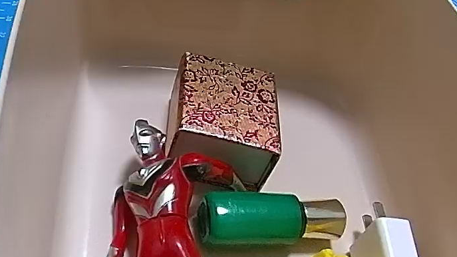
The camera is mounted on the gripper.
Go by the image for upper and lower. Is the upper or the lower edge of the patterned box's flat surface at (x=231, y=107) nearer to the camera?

Lower.

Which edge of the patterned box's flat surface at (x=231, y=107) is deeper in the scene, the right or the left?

Right.

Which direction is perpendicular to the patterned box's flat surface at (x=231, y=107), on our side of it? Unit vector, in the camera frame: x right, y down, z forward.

[0.26, -0.65, -0.72]

